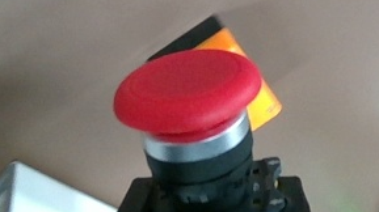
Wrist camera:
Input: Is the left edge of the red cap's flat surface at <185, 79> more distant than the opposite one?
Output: Yes
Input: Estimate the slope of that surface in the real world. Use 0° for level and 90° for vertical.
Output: 88 deg
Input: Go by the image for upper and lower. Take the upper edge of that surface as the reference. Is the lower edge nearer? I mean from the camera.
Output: Yes
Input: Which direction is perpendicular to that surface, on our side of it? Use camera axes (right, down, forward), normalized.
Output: [-0.11, -0.82, -0.56]
